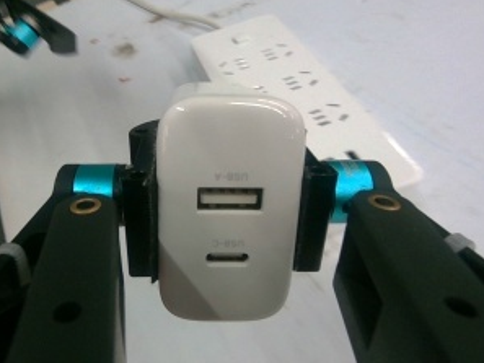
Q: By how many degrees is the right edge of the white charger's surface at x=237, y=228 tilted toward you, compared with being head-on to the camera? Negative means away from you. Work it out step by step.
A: Normal (right, down, forward): (0.12, 0.27, -0.95)
Result: -6
